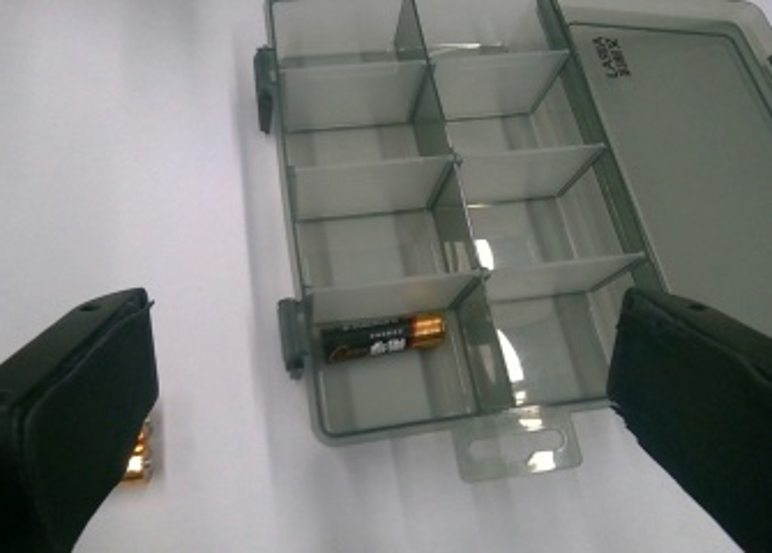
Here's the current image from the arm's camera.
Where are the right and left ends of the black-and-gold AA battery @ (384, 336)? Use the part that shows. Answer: (445, 327) and (323, 345)
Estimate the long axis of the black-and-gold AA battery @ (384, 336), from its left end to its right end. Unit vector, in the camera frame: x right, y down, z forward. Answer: [0.98, -0.14, 0.13]
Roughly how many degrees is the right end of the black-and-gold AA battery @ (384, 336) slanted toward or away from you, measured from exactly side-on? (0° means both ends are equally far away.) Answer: 7° away from me.
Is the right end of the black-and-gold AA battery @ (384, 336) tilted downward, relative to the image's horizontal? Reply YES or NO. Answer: NO
